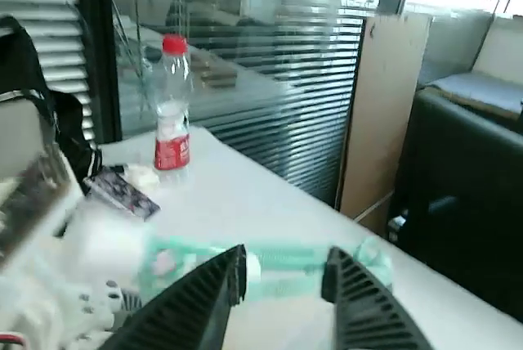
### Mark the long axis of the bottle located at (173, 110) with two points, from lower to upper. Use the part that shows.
(170, 180) and (175, 35)

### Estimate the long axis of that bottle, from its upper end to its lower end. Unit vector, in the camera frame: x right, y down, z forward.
(-0.12, 0.94, 0.33)

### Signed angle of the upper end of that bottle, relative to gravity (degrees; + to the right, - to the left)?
2

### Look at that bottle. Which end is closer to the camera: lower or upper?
the upper end

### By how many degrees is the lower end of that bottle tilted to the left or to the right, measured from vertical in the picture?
to the left by 2°

